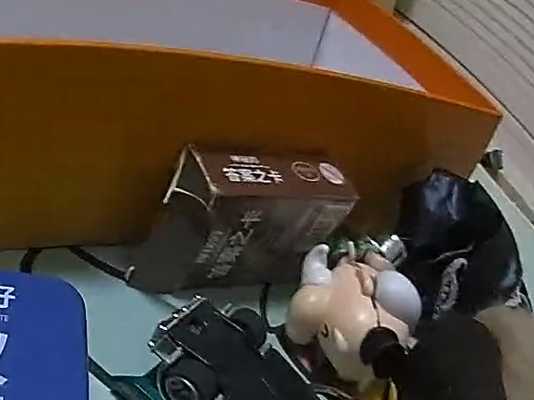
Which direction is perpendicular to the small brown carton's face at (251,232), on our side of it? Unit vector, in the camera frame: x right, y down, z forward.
[0.47, 0.66, -0.59]

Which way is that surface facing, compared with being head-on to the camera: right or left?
right

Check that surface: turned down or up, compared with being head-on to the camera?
down

